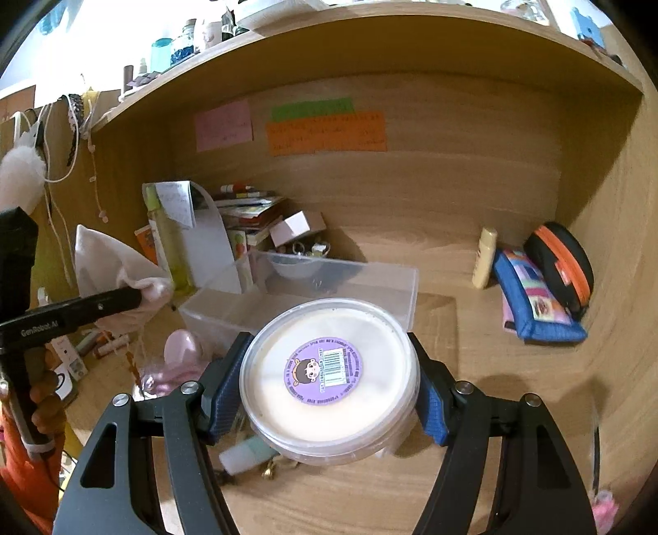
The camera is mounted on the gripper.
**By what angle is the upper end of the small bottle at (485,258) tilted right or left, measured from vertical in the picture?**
Right by 11 degrees.

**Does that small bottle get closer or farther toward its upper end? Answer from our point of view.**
Closer.

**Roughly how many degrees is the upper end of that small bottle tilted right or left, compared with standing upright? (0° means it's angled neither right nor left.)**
Left by 1 degree.

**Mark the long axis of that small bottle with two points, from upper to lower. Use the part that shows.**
(490,228) and (478,288)

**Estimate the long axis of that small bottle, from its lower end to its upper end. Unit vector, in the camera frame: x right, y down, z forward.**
(-0.11, -0.87, -0.49)

